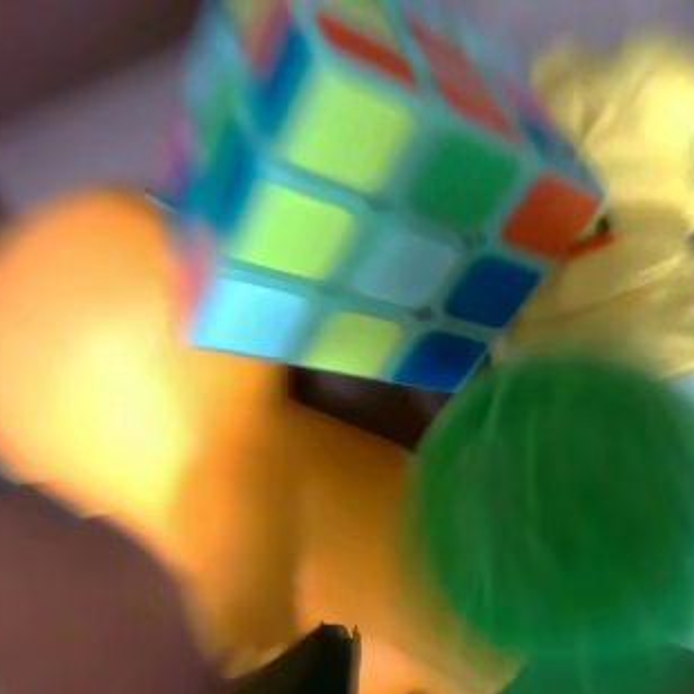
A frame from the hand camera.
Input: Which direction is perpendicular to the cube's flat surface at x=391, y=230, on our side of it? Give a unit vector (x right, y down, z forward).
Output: [0.21, 0.66, -0.72]
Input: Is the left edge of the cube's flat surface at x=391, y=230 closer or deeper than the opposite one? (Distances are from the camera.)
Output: Closer
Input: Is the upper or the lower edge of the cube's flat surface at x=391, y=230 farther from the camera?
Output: Lower
